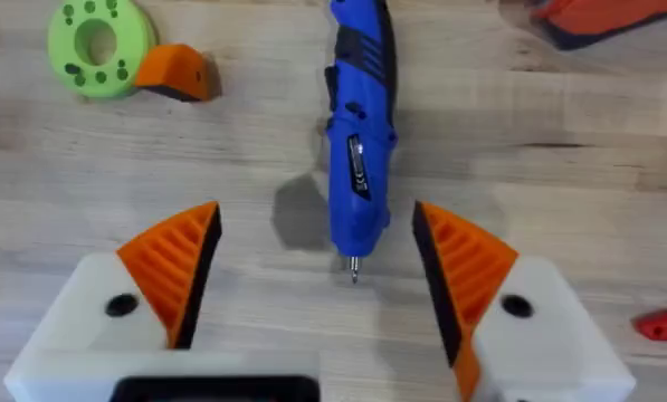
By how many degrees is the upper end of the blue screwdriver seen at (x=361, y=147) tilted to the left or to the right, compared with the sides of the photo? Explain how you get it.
Ends: upper (x=369, y=0); lower (x=353, y=281)
Result: 3° to the right
